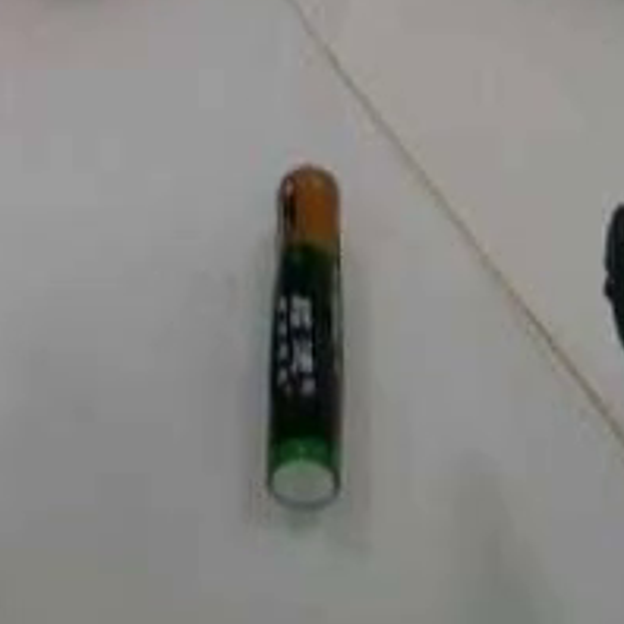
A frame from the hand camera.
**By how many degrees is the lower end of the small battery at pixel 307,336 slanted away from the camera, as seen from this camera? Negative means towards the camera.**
-40

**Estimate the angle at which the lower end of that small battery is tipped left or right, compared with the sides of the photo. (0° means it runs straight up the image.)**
1° left

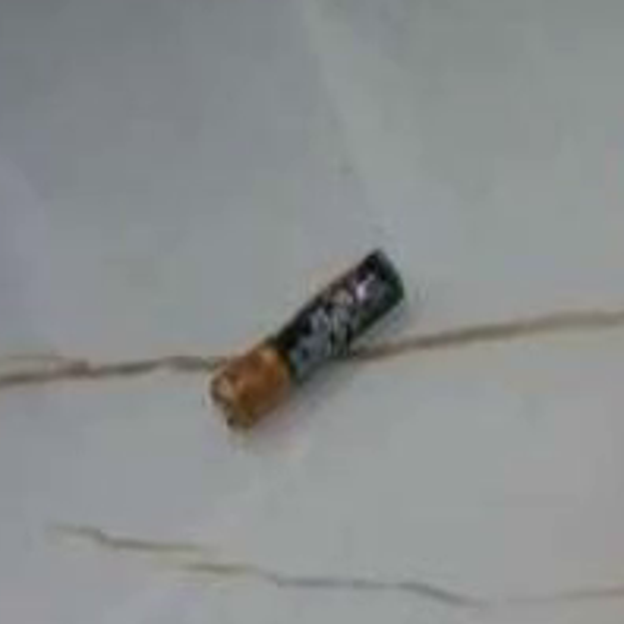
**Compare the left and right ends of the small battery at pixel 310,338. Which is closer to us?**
Left

